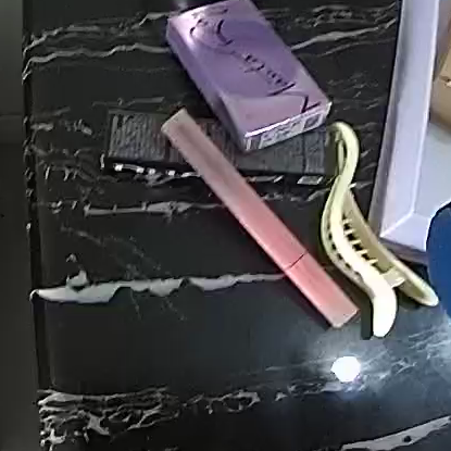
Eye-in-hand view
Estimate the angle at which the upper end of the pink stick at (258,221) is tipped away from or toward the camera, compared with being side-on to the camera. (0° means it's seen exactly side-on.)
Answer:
Toward by 6 deg
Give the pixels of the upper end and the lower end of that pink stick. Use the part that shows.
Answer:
(169,117) and (349,322)
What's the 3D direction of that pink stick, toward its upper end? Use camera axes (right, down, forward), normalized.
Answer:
[-0.65, -0.76, -0.07]
